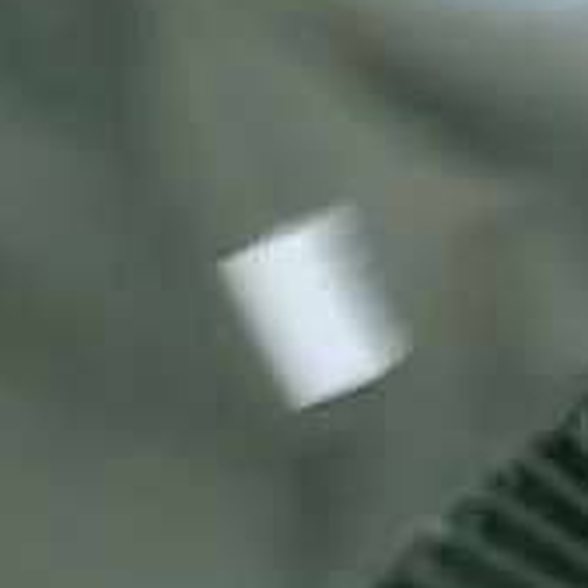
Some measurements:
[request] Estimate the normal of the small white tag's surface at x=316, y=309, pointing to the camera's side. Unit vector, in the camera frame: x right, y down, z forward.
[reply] x=-0.30, y=0.00, z=-0.95
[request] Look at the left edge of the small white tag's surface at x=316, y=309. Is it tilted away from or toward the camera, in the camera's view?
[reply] Away.
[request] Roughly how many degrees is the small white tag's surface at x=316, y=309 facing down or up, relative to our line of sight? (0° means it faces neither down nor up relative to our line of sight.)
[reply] 1° down.
